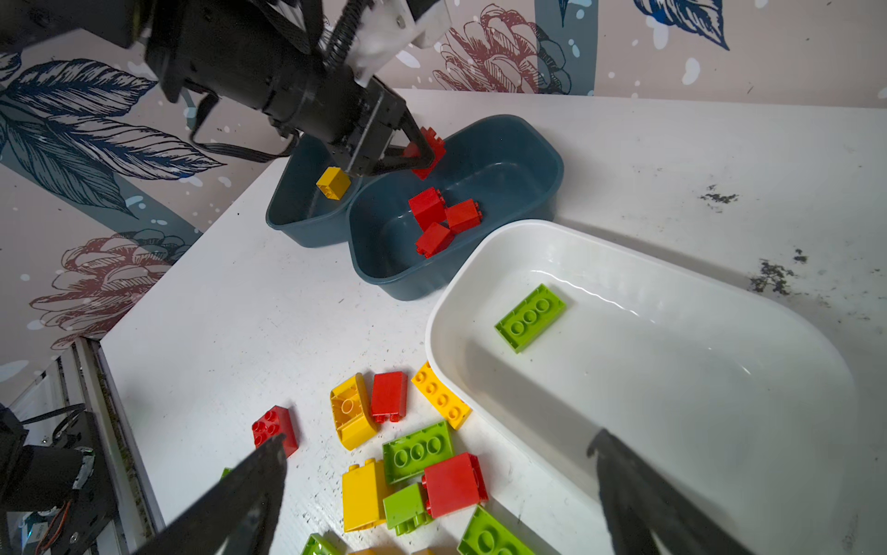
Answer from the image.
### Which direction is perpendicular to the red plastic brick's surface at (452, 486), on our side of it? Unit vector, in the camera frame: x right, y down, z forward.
(-0.33, -0.52, -0.79)

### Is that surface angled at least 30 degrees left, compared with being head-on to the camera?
nope

